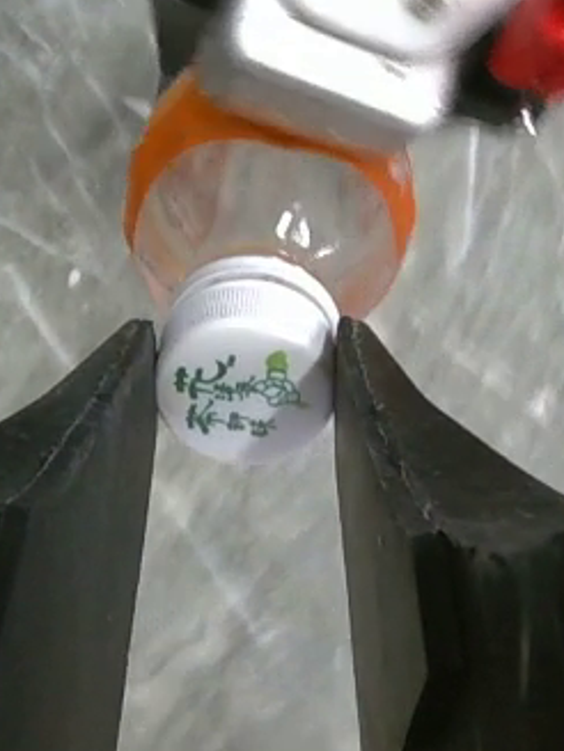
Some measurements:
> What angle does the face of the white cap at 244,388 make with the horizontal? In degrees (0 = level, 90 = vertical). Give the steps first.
Normal (right, down, forward): (0.03, 0.60, -0.80)
Up: (0.37, 0.26, -0.89)
Result: 28 deg
